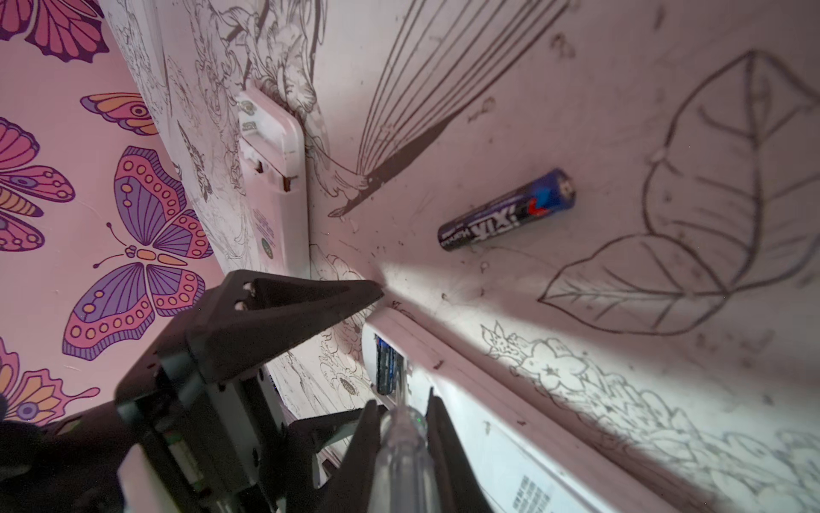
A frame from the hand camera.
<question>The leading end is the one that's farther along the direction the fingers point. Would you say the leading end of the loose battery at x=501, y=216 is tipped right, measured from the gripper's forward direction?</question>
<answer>No.</answer>
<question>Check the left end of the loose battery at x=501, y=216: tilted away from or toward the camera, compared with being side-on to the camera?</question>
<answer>Away from the camera.</answer>
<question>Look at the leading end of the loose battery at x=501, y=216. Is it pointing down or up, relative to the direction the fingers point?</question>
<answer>Down.</answer>
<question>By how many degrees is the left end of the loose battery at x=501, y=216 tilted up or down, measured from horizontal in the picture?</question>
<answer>Down by 24°.</answer>
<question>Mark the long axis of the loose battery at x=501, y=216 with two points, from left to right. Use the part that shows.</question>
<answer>x=439, y=244 and x=573, y=185</answer>
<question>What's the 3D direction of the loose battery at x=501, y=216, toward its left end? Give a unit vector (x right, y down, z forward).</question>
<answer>[-0.60, 0.25, 0.76]</answer>
